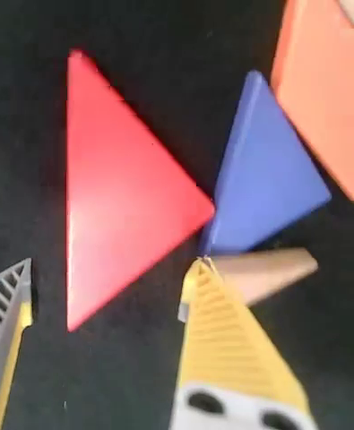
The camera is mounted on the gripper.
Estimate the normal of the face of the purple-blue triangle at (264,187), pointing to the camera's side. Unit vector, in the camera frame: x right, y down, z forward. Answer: (0.27, 0.45, -0.85)
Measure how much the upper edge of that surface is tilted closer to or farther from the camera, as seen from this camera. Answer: 26° closer
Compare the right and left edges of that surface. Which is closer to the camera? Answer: Left
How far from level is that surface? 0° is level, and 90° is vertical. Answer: 4°
